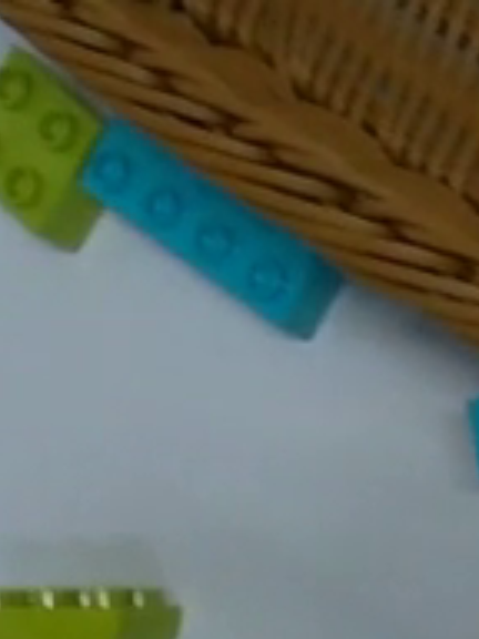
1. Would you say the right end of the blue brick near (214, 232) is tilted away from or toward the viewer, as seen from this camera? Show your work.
Ends: right (325, 311); left (95, 147)
Axis, left to right (right, down, forward): [0.74, 0.50, -0.45]
Result: Toward
